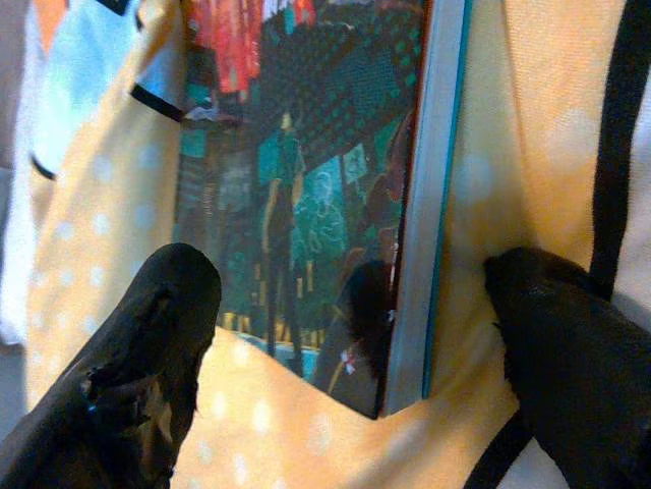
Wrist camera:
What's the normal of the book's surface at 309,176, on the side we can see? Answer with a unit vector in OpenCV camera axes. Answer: (-0.76, -0.03, -0.65)
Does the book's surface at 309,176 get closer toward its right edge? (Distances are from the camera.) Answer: yes
